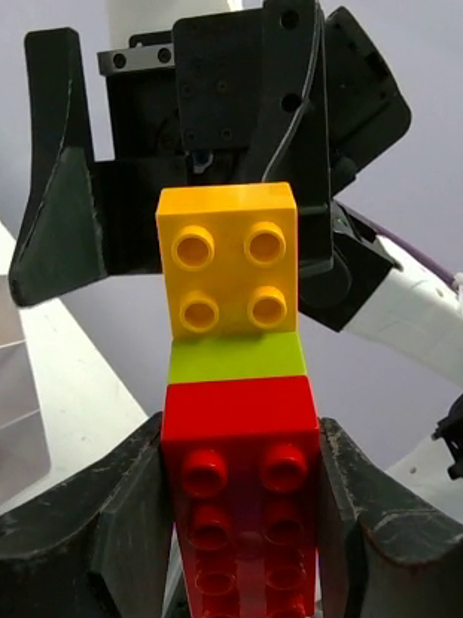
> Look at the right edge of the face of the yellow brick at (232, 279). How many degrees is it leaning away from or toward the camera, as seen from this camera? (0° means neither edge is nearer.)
0 degrees
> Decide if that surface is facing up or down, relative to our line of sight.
down
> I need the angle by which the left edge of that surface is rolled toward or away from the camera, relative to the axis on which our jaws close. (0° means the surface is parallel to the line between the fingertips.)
toward by 3 degrees
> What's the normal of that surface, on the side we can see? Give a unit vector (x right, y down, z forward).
[-0.01, 0.38, -0.93]
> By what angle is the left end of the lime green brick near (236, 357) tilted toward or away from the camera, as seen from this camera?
away by 4 degrees
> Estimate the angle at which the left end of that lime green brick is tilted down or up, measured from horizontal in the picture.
down by 3 degrees
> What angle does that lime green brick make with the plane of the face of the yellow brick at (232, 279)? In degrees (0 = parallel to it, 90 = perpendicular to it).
2 degrees
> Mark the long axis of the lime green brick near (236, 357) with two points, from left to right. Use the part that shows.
(167, 361) and (304, 353)
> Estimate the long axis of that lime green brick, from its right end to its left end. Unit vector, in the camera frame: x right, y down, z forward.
[-1.00, 0.06, 0.07]
